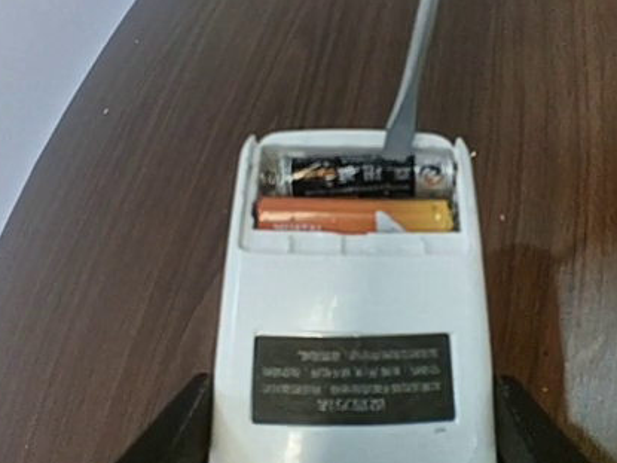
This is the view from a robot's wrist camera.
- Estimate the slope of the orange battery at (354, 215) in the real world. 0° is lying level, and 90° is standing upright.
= 33°.
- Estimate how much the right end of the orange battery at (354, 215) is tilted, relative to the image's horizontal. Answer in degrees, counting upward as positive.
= -2
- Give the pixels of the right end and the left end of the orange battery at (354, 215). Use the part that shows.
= (452, 218) and (256, 211)
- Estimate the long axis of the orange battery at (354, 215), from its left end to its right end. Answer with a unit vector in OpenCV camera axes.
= x=0.99, y=0.04, z=-0.10
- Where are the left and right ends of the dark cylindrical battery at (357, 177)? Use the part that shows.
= (261, 176) and (454, 177)
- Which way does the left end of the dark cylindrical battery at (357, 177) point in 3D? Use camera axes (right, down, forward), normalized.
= x=-1.00, y=-0.01, z=0.10
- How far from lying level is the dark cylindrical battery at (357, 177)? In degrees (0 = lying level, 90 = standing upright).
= 32°.
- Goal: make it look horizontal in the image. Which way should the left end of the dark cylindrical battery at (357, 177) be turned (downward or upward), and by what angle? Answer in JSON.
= {"turn": "none", "degrees": 0}
